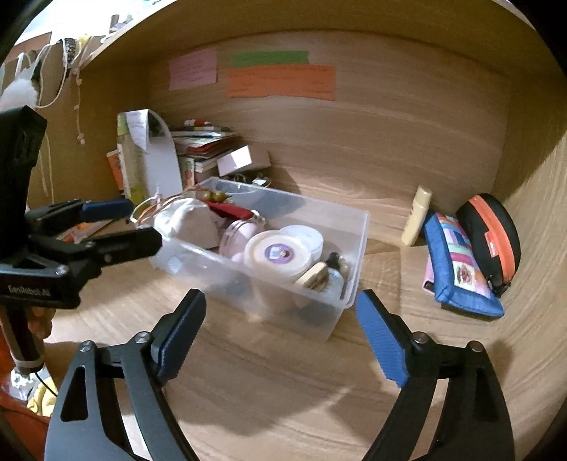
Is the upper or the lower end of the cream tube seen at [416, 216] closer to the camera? Upper
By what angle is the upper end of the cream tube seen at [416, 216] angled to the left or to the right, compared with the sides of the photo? Right by 18°
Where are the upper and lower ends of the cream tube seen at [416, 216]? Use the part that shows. [425, 187] and [406, 245]
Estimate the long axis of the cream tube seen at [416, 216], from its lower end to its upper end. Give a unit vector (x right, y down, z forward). x=0.01, y=-0.83, z=-0.56
